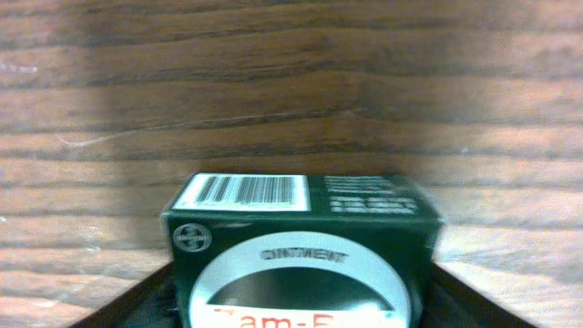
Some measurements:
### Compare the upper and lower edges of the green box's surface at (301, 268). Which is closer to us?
The upper edge.

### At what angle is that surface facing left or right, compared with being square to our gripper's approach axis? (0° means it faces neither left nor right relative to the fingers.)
Right by 1 deg.

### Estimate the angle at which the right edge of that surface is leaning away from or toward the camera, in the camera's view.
Away from the camera by 2 deg.

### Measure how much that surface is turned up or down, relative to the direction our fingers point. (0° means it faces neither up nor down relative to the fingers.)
Up by 9 deg.

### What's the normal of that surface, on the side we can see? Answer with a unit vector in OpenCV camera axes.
x=0.01, y=0.29, z=-0.96

